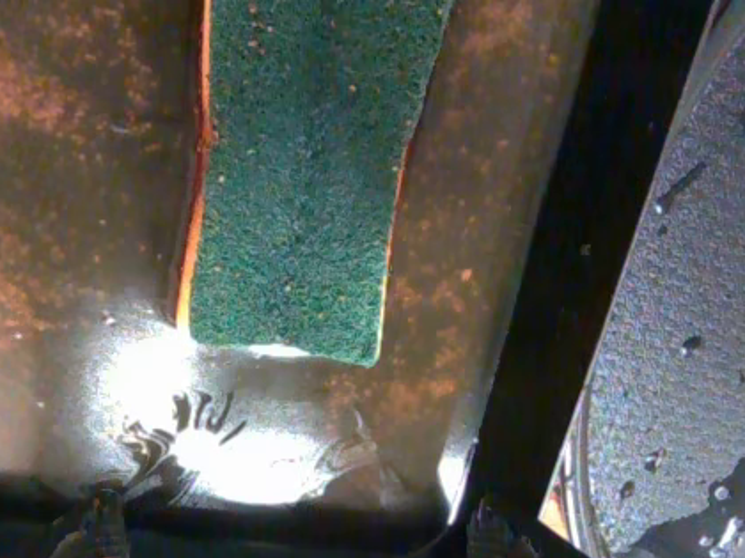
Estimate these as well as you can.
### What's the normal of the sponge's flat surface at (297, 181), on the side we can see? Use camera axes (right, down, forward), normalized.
x=0.23, y=0.24, z=-0.94

